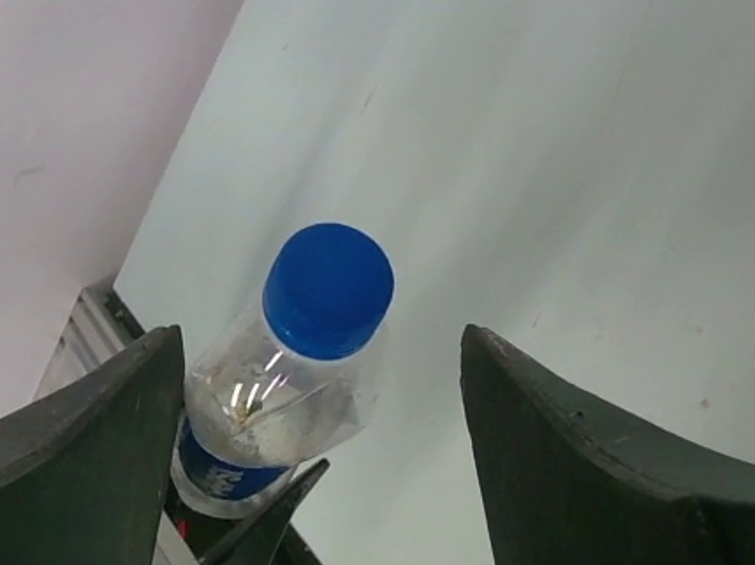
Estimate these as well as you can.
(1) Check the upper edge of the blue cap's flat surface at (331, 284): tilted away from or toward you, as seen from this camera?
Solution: away
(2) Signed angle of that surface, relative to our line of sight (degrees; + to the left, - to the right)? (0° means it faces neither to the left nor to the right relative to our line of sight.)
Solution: -6
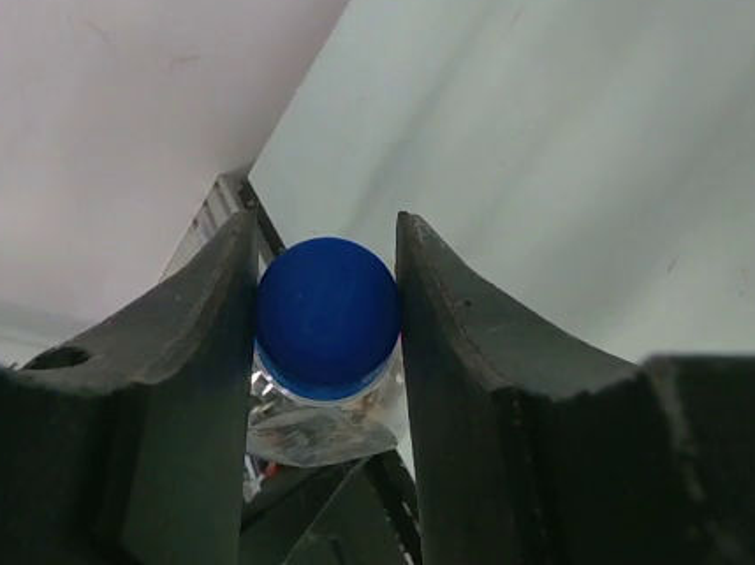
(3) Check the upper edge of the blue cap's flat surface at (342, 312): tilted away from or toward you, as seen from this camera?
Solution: away
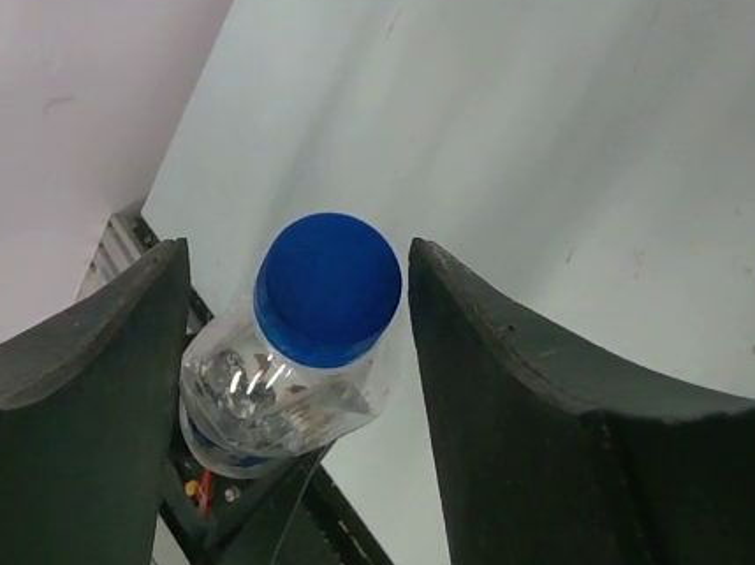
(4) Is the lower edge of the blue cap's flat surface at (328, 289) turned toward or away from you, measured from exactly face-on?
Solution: toward
